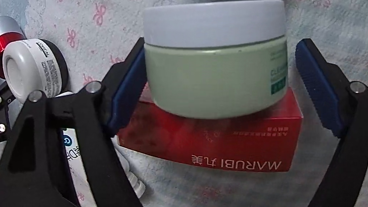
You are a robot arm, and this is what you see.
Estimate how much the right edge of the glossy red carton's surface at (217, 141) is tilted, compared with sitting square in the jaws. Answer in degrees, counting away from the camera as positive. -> -7
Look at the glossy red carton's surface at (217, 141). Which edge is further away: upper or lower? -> lower
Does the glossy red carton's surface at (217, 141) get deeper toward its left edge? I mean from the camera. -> yes
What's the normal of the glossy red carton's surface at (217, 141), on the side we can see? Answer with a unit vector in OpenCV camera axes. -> x=-0.28, y=0.47, z=-0.84
